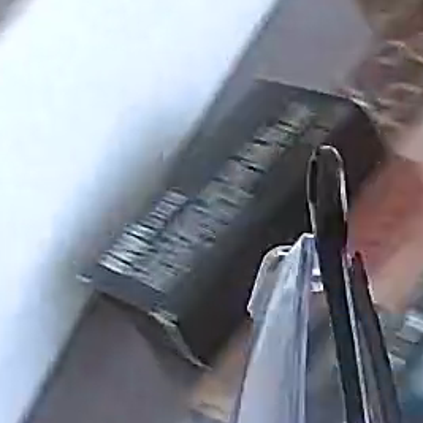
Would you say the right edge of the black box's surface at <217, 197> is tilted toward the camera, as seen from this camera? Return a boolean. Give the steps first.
Normal (right, down, forward): x=-0.48, y=-0.65, z=-0.58
Result: True
